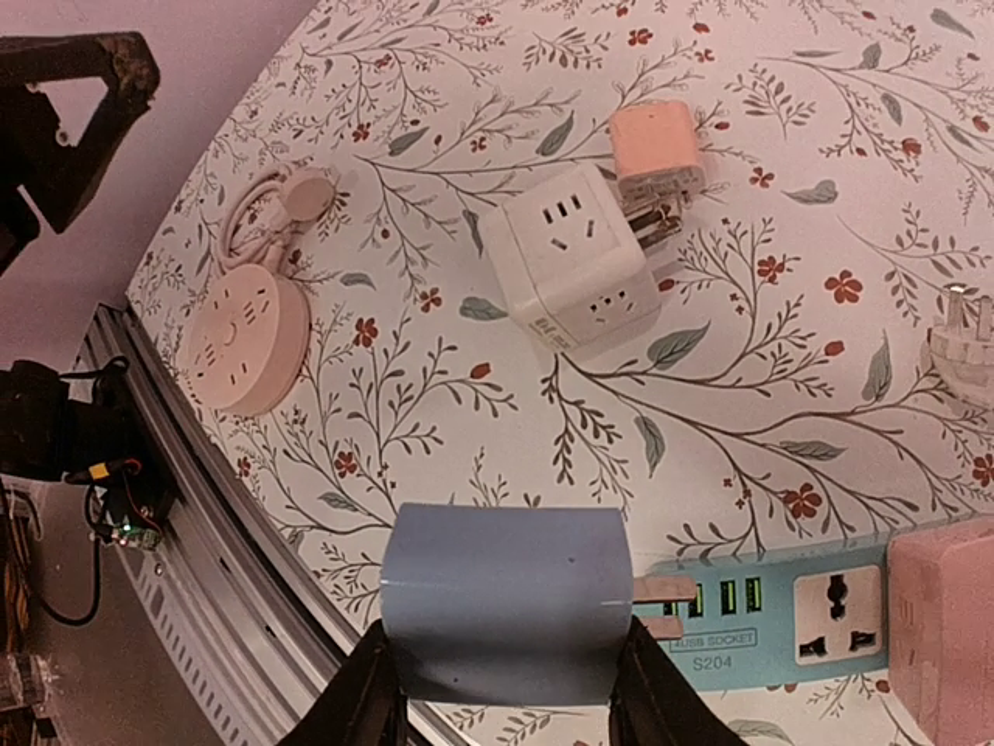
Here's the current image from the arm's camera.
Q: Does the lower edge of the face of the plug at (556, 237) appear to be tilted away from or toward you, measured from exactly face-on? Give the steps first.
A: Normal (right, down, forward): (-0.41, -0.22, -0.88)
Result: Toward.
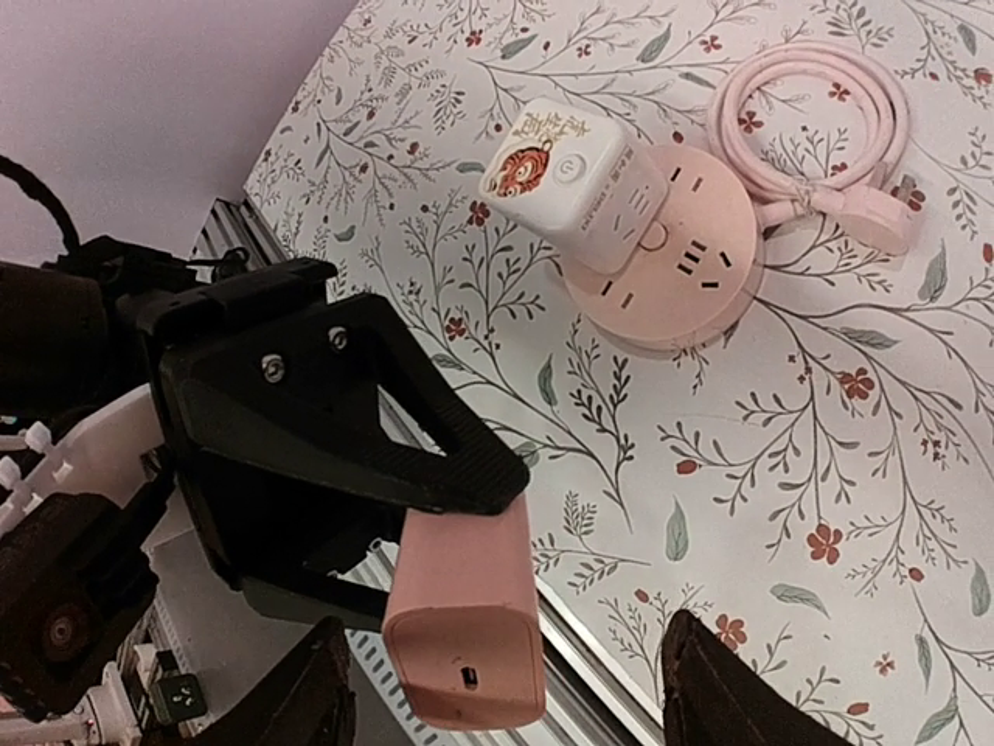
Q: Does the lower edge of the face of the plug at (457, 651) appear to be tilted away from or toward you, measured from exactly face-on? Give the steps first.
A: Normal (right, down, forward): (-0.03, 0.38, -0.93)
Result: Away.
